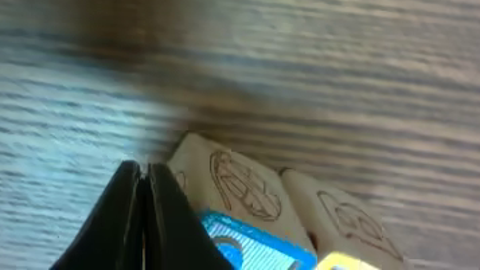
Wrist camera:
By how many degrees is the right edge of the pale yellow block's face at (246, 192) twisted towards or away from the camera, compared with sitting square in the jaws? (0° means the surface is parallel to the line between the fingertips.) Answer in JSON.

{"direction": "away", "degrees": 24}

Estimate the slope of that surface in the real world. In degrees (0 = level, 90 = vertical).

88 deg

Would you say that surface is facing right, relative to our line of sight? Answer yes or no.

yes

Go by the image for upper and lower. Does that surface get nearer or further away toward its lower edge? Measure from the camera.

nearer

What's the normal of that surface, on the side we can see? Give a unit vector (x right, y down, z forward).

[0.50, -0.77, -0.40]

